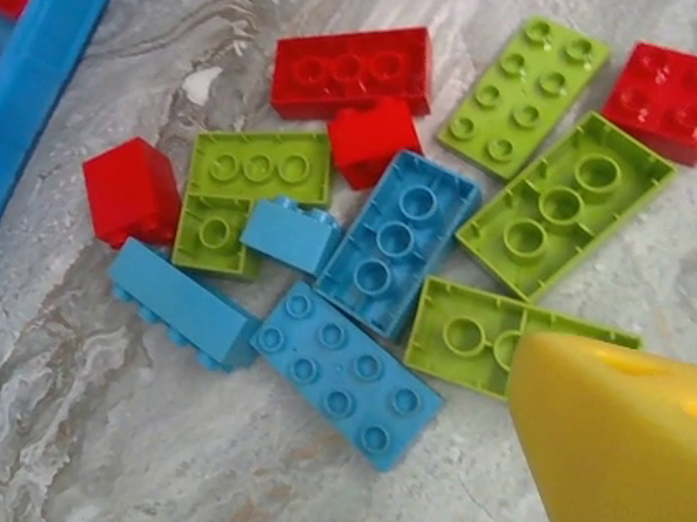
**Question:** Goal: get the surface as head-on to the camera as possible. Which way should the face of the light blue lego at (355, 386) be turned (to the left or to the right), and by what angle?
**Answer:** turn it 12 degrees right

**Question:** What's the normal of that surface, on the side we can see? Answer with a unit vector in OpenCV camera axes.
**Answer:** x=-0.21, y=-0.20, z=-0.96

